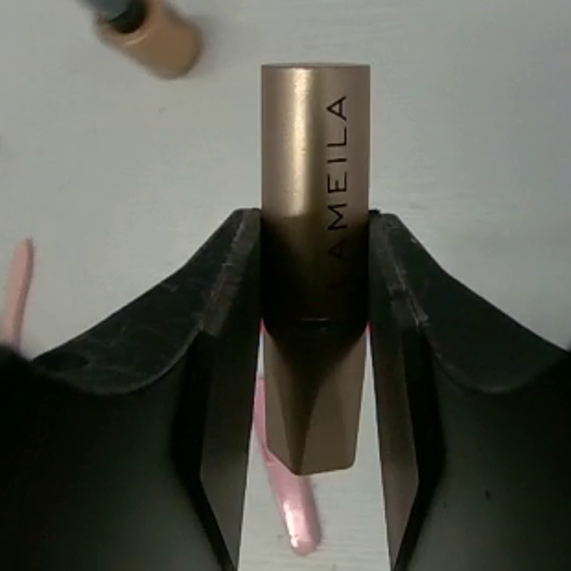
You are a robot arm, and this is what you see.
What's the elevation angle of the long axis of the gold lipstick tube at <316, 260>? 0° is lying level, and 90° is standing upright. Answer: 20°.
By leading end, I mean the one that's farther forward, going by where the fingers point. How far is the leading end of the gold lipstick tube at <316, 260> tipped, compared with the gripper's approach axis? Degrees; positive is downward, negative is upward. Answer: -49
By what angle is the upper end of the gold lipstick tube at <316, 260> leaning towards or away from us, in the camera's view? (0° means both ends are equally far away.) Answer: 19° towards.
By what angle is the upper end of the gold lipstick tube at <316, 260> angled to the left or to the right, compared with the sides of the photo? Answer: 2° right.
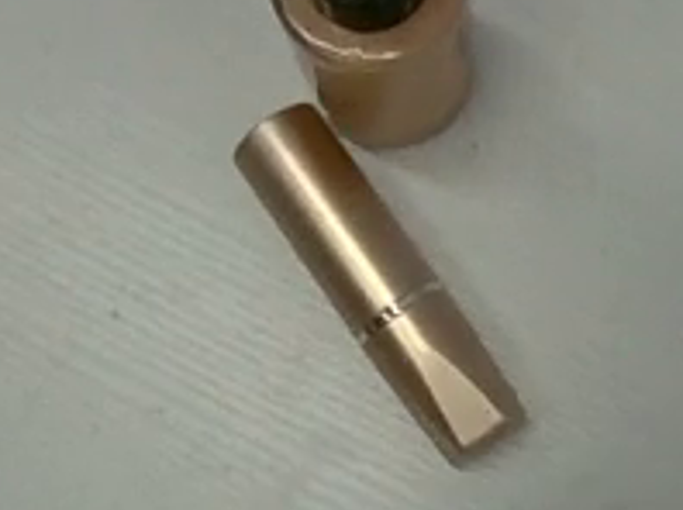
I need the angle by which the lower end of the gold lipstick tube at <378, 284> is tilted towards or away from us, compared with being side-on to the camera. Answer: 8° towards.
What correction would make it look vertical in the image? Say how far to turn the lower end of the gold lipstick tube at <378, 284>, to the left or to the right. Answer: Turn it 34° left.
